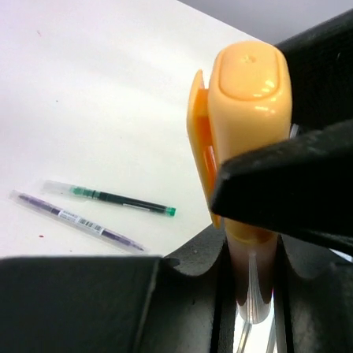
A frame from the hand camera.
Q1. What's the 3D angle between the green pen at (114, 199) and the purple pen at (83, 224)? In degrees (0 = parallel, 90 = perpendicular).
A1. 12 degrees.

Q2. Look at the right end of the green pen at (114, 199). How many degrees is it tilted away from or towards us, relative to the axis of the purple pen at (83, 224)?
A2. 4 degrees away.

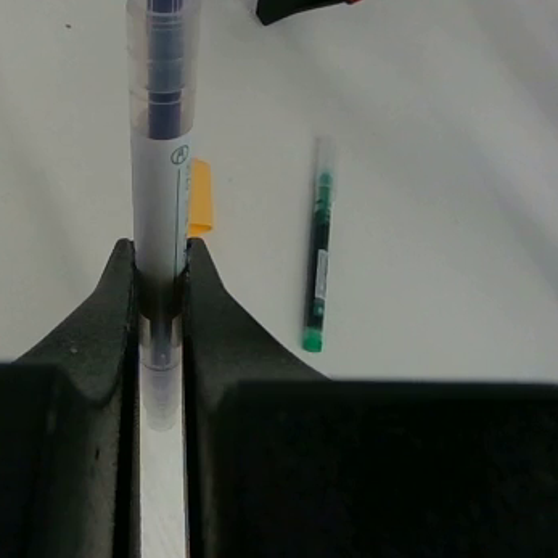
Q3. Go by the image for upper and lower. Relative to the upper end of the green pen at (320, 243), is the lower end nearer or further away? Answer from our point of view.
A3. Nearer.

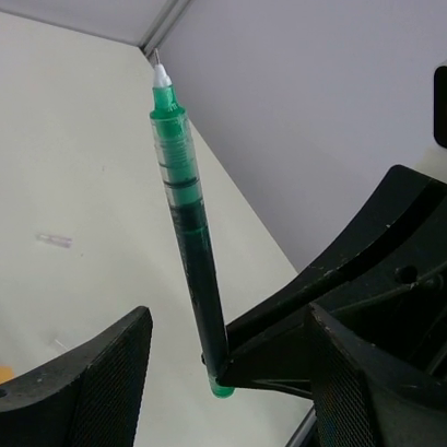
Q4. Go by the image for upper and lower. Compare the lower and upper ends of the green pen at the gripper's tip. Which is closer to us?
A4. Upper.

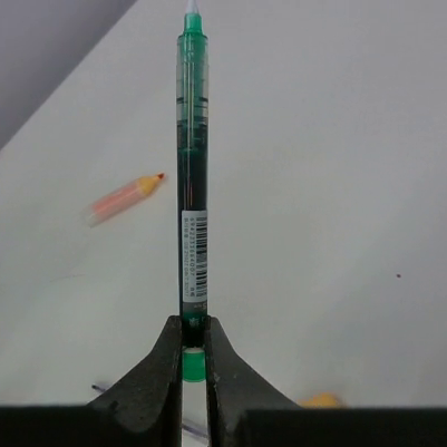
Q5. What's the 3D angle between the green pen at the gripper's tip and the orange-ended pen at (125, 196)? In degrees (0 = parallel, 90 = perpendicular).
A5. 62 degrees.

